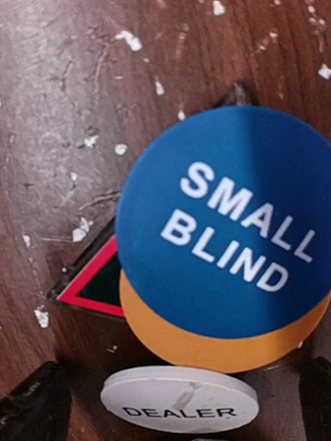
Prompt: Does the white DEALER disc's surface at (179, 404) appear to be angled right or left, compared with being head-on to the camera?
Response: Left

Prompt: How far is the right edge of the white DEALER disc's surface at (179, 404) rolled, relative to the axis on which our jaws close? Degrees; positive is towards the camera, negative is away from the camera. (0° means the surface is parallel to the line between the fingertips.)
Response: 5

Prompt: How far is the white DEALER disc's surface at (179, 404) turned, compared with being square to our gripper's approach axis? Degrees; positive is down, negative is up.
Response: 6

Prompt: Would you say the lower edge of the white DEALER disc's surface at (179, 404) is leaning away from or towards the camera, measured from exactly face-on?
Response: Away

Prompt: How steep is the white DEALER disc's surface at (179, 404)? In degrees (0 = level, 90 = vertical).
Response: 14°

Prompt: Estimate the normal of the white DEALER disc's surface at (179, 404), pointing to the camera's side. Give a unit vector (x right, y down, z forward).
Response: (-0.11, 0.54, -0.84)

